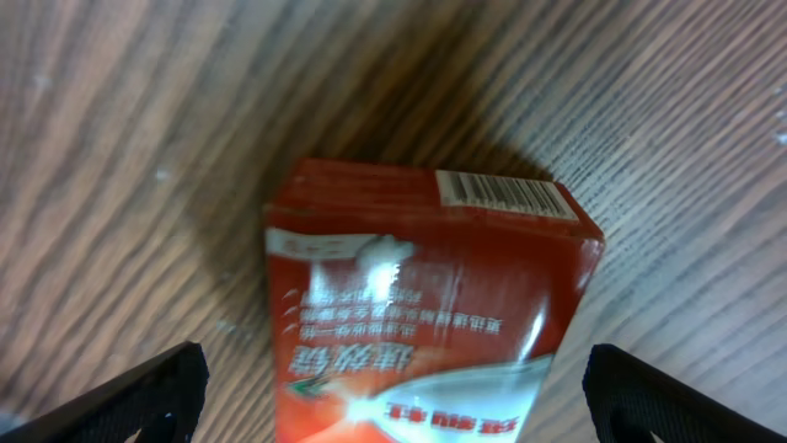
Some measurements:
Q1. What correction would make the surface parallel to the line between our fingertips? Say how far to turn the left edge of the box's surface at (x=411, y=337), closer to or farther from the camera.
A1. 0 degrees.

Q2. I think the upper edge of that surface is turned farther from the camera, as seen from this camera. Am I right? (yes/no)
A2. No.

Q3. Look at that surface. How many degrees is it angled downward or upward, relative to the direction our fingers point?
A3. Down by 3 degrees.

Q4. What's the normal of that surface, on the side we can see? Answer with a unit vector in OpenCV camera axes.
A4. [0.01, 0.46, -0.89]

